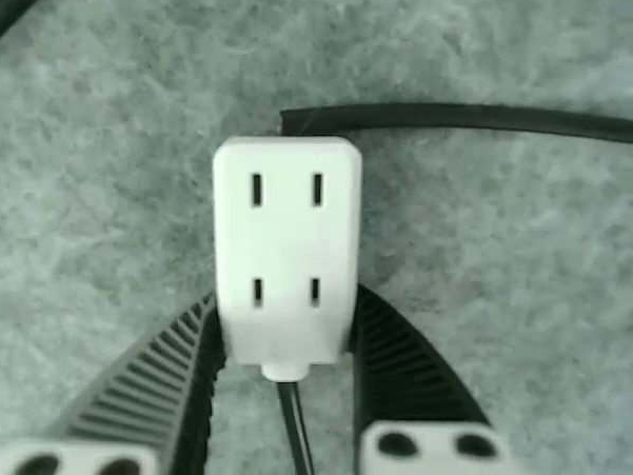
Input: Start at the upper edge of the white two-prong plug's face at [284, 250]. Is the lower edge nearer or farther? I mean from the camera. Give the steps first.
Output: Normal (right, down, forward): (0.03, 0.36, -0.93)
Result: farther
